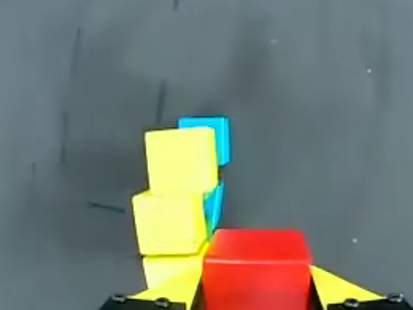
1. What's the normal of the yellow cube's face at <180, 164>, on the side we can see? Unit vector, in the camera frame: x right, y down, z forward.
x=-0.15, y=0.02, z=-0.99
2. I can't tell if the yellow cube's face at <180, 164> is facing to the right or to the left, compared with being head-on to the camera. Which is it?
Left.
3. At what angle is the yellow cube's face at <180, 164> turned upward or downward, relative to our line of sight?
Down by 3 deg.
